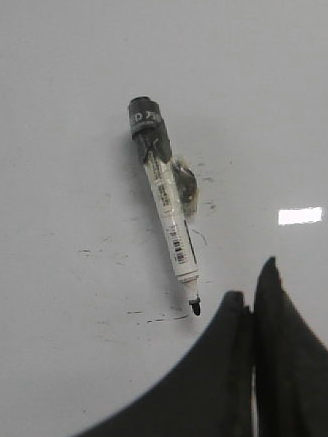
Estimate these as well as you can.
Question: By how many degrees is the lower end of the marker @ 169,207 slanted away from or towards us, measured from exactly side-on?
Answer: towards by 4°

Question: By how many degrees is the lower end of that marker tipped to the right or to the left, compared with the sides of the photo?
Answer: right by 15°

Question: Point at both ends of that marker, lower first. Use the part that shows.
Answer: 198,314 and 139,97

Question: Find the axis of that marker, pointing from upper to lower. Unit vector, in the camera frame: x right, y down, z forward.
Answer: [0.25, 0.97, -0.05]

